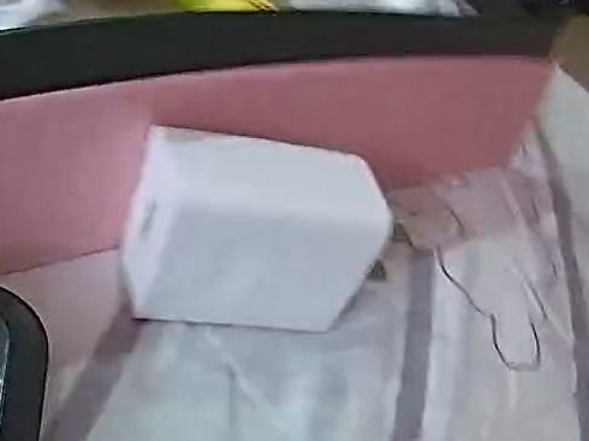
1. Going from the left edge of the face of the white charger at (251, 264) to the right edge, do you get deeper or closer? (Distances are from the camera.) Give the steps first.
Normal (right, down, forward): x=0.28, y=0.66, z=-0.70
Result: deeper
